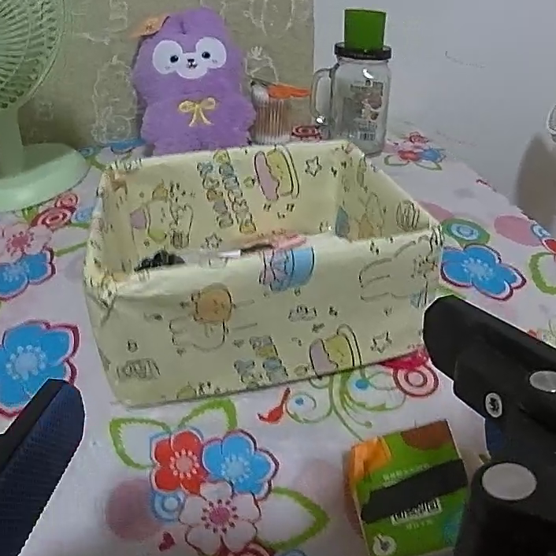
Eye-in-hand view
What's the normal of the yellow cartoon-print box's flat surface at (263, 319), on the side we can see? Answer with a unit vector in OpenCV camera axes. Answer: (0.28, 0.58, -0.76)
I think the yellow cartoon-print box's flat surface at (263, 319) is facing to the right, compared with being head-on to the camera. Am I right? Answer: yep
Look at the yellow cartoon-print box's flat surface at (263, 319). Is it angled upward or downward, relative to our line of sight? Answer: downward
